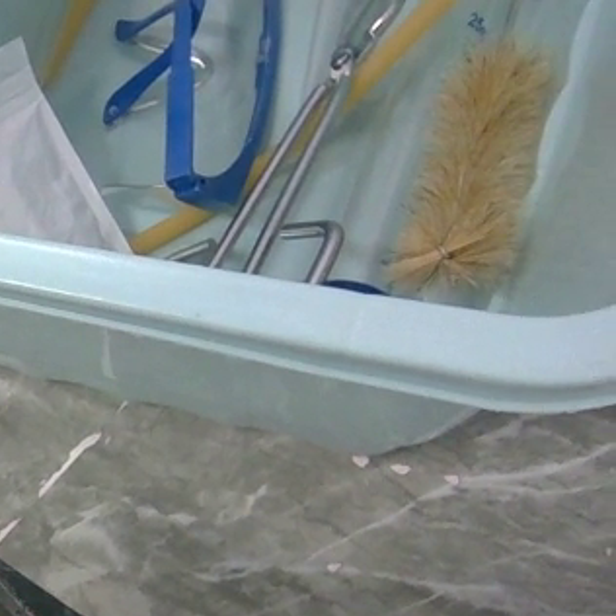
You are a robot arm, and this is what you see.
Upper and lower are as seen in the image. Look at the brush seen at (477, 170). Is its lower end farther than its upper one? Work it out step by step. Ends: lower (445, 292); upper (513, 35)
Axis, upper to lower (right, down, forward): [-0.19, 0.75, -0.63]
Result: nope
